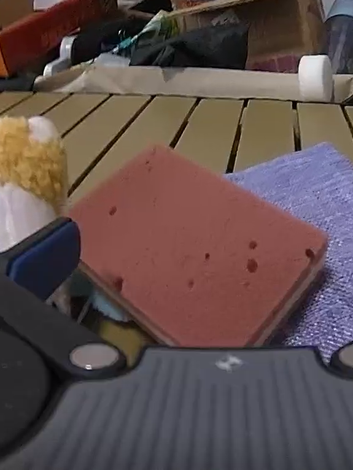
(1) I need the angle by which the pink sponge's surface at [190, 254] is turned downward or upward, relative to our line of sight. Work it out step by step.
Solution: Normal (right, down, forward): x=-0.16, y=-0.54, z=-0.83
Result: Upward by 31°.
